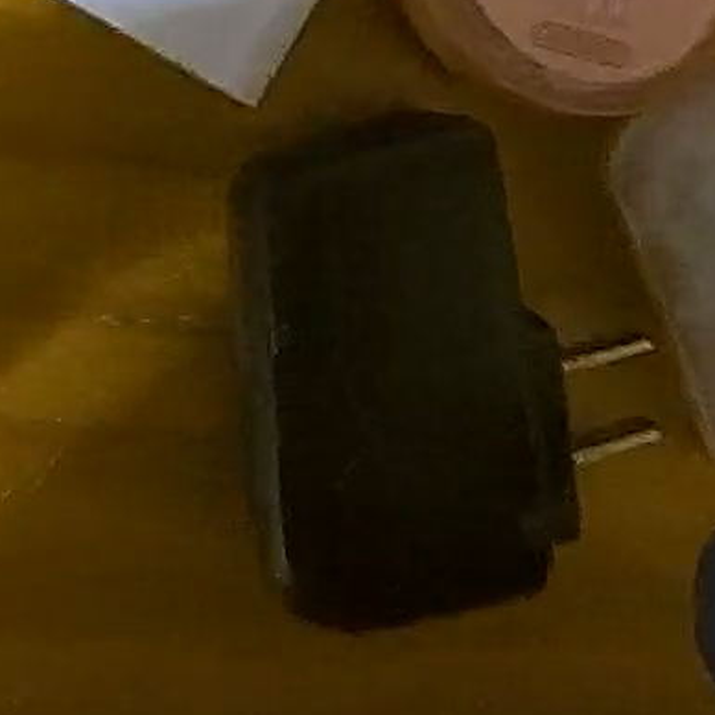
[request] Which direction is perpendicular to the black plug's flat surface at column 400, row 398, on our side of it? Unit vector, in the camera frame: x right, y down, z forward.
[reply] x=0.19, y=0.23, z=-0.96
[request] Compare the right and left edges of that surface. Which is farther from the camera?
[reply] Right.
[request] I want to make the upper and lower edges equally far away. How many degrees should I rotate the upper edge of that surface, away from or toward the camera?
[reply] Turn it 16° away from the camera.
